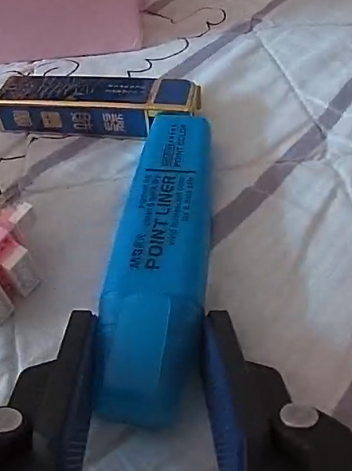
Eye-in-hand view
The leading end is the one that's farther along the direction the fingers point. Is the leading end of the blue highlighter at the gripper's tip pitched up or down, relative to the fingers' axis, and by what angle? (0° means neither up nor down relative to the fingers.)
Up by 32°.
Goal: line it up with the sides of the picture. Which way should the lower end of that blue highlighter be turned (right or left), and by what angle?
Turn it right by 7°.
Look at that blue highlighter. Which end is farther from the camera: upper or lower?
Upper.
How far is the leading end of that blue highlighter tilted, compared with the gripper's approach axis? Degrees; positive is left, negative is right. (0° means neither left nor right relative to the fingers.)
-8
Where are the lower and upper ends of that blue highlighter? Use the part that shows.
column 138, row 425 and column 176, row 113
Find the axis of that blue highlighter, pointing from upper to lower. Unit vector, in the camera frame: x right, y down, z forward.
[-0.07, 0.76, -0.64]
